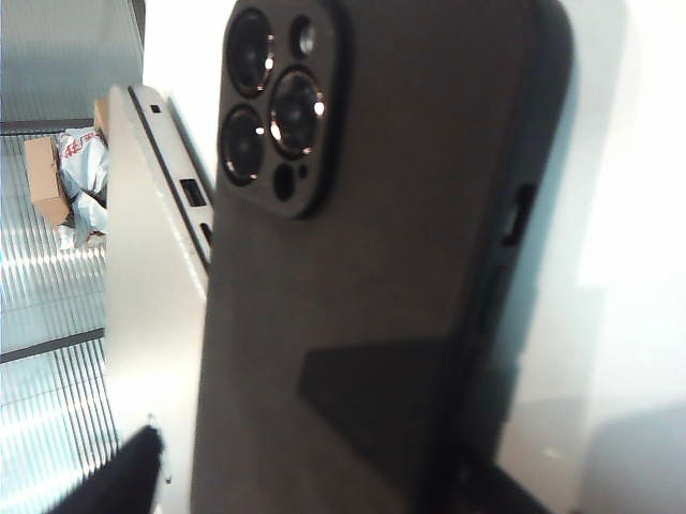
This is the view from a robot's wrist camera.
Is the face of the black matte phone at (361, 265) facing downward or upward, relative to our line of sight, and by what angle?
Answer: down by 11 degrees
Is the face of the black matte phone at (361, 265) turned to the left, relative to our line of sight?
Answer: yes
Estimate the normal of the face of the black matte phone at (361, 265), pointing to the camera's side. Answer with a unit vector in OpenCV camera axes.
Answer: [-0.72, 0.13, -0.68]
